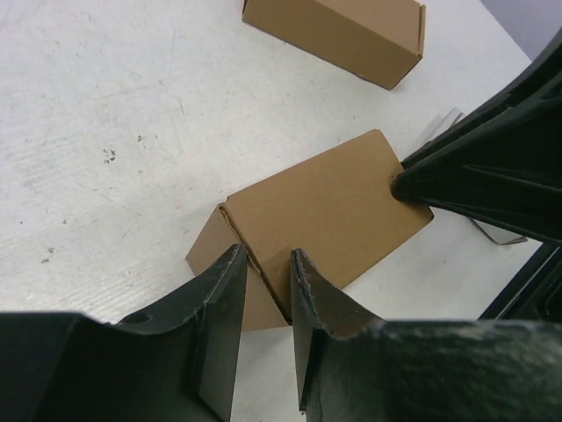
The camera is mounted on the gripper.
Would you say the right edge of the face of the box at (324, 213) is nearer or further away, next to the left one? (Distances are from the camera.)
further away
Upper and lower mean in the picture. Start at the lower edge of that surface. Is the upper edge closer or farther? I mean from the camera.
farther
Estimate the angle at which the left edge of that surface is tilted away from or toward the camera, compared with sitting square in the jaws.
22 deg toward
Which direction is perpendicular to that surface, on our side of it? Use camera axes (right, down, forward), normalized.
(0.37, -0.31, -0.88)
